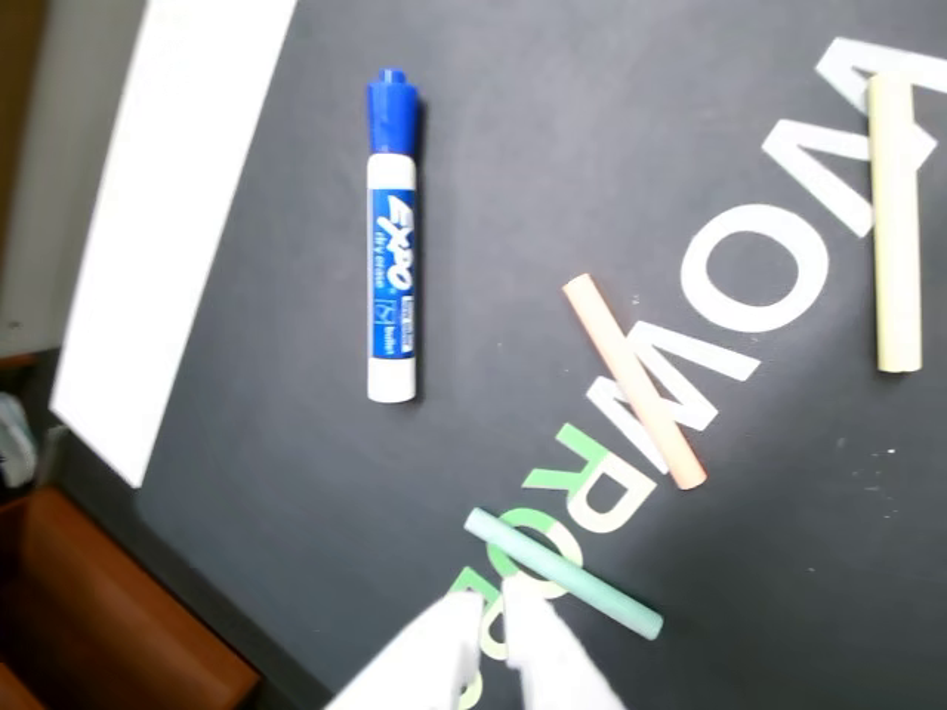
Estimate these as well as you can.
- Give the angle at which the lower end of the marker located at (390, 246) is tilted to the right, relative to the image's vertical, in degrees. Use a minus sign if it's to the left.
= 0
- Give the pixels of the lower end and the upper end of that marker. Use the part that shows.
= (391, 401) and (389, 68)
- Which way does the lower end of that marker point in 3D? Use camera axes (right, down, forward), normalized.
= (-0.03, 0.98, 0.20)
